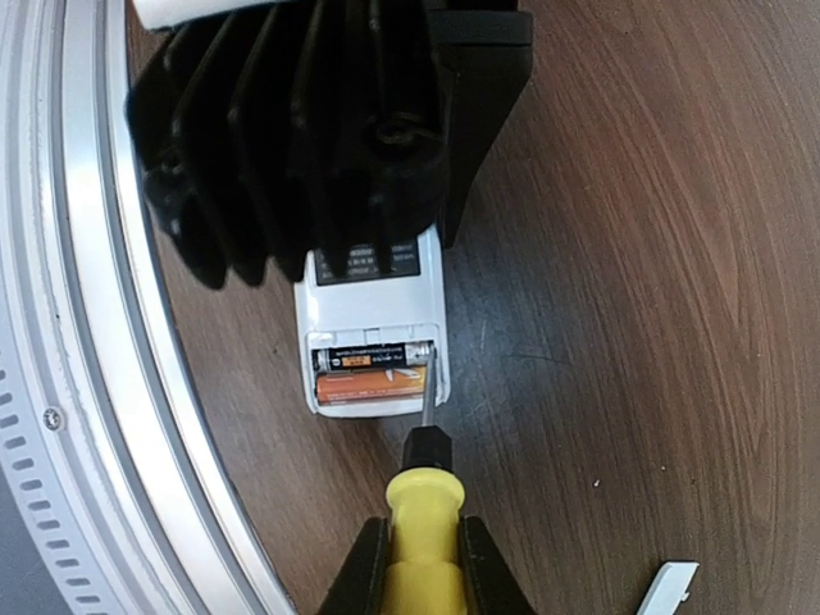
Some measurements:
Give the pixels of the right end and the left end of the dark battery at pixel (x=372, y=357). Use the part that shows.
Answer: (x=430, y=352) and (x=314, y=362)
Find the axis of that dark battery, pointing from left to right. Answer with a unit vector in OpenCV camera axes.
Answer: (1.00, -0.09, 0.04)
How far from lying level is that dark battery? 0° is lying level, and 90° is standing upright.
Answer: 5°
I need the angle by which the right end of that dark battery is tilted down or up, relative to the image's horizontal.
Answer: Up by 5°
